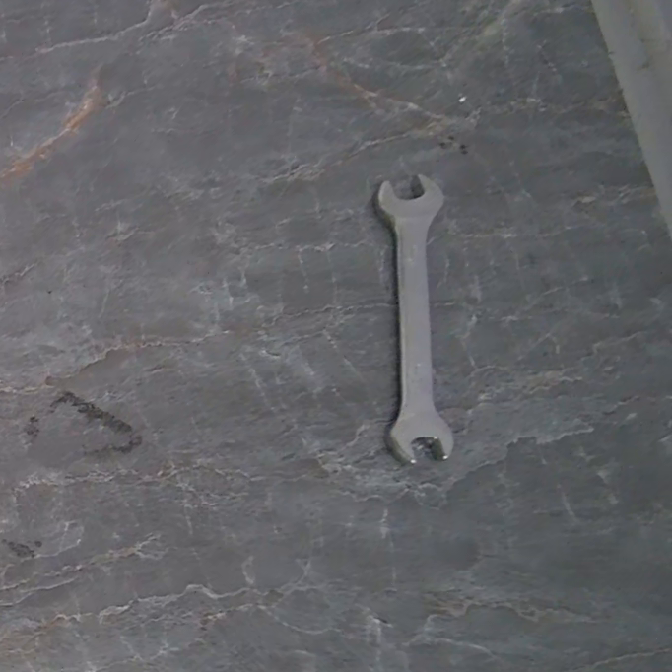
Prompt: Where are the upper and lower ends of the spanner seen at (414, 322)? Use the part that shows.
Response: (409, 174) and (418, 463)

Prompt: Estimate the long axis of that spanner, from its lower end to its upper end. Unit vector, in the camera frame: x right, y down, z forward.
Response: [-0.07, -0.83, 0.56]

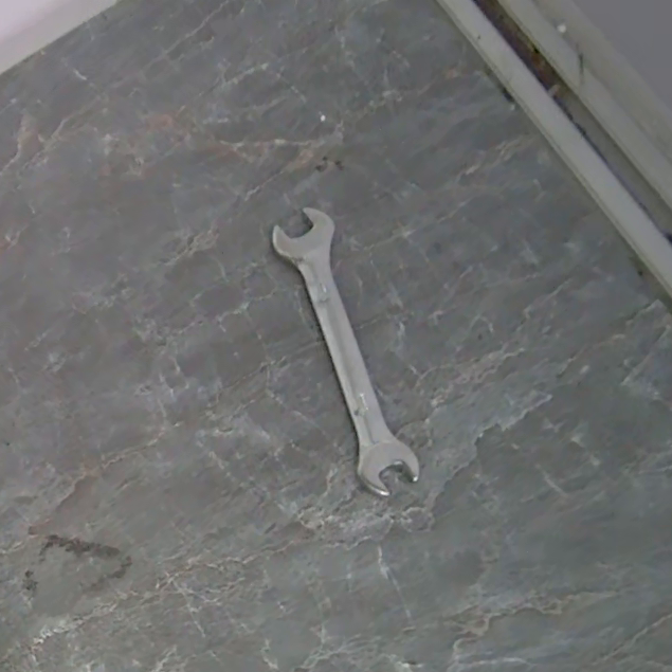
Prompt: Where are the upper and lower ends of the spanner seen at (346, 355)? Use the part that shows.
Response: (296, 214) and (395, 493)

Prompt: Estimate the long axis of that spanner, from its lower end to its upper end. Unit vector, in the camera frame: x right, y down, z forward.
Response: [-0.33, -0.81, 0.48]

